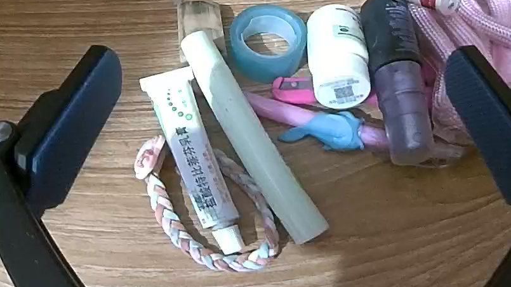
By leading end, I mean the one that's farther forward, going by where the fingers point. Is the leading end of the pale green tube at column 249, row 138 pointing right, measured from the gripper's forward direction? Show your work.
Ends: upper column 189, row 34; lower column 315, row 237
Axis, lower to upper (right, down, forward): [-0.50, -0.85, 0.16]
Fingers: [0.05, -0.71, 0.70]
Result: no
